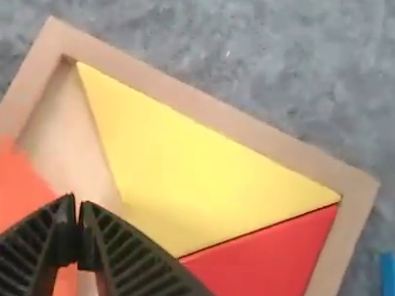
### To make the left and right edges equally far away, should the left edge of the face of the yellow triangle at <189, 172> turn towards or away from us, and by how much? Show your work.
Normal (right, down, forward): [0.24, -0.16, -0.96]
Result: Turn it 13 degrees away from us.

